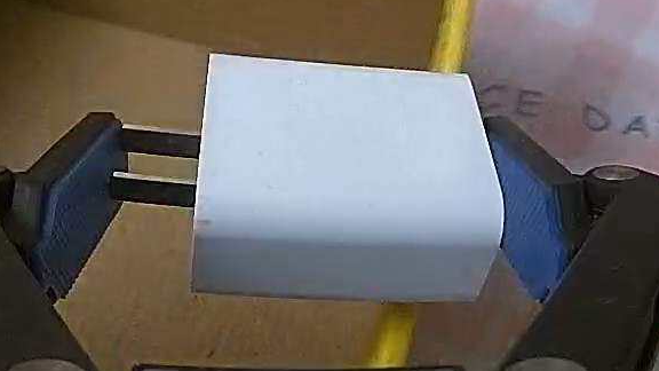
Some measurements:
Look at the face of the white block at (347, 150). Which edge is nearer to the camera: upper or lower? the lower edge
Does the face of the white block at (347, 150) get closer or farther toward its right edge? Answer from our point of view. farther
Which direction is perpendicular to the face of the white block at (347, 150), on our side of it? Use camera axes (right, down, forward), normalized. x=0.10, y=-0.65, z=-0.75
